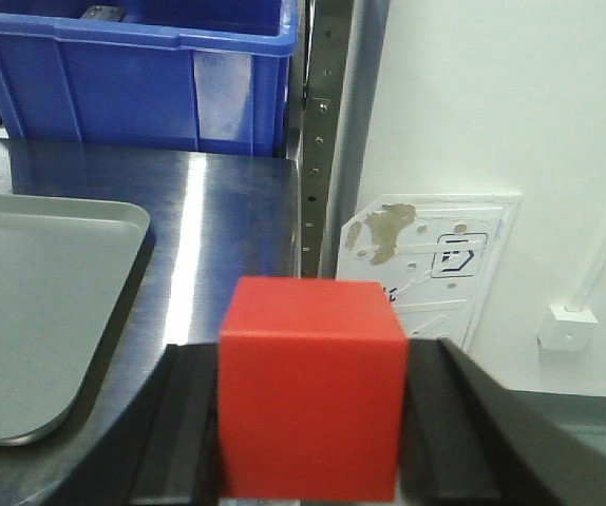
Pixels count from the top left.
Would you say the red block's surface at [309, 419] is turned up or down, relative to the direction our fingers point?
up
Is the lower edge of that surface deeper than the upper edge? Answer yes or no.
yes
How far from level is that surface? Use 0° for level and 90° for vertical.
68 degrees
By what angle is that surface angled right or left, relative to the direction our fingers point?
2 degrees right
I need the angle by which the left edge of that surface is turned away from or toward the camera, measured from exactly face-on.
4 degrees toward
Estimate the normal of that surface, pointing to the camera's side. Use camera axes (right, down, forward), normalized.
x=0.04, y=0.26, z=-0.97
